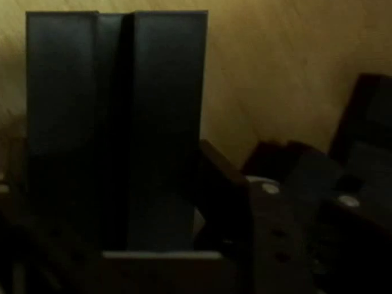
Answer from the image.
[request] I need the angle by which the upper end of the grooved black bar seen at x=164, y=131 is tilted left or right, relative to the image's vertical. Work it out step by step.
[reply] Ends: upper x=174, y=11; lower x=154, y=254
Result: 5° right
